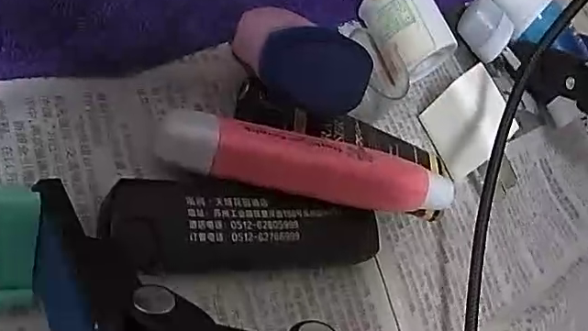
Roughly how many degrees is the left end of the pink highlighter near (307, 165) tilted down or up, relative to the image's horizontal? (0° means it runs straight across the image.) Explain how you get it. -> Ends: left (157, 131); right (453, 197)
Result: 12 deg up
